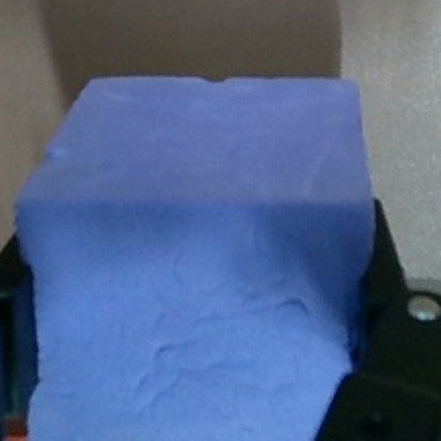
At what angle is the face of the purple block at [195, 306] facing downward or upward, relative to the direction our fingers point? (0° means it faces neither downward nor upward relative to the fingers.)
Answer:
4 deg down.
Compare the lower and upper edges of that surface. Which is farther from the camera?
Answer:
Lower.
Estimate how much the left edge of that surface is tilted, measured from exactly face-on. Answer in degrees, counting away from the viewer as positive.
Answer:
5
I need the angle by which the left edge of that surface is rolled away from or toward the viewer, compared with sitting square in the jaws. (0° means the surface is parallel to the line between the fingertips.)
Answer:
0 deg.
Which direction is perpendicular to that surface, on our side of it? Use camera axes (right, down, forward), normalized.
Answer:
[-0.05, 0.45, -0.89]
